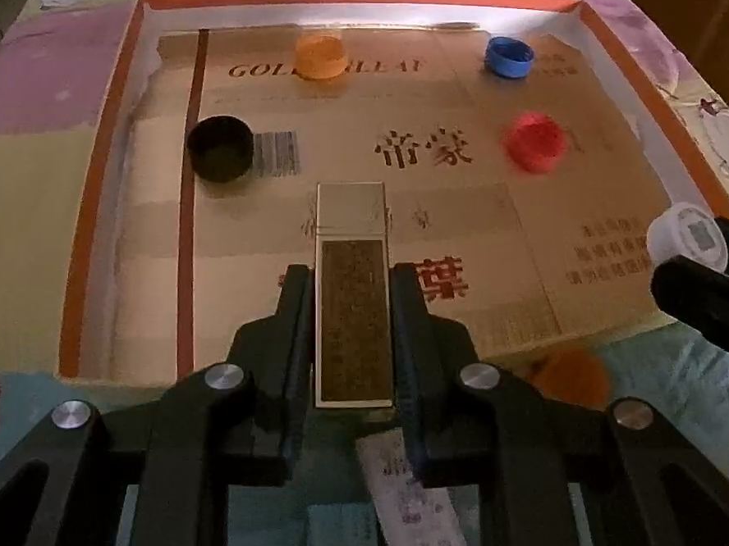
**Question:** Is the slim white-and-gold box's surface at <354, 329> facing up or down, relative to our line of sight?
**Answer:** up

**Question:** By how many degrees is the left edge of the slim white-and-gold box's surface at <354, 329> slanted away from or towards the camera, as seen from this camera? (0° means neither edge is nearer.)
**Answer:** towards the camera by 3°

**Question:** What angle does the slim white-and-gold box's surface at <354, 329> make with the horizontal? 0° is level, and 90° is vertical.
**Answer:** 11°

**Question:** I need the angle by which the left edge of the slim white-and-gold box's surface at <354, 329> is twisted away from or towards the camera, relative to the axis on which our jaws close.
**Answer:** towards the camera by 2°

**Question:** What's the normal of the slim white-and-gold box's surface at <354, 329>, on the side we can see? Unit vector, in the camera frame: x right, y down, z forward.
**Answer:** x=0.07, y=-0.32, z=-0.95

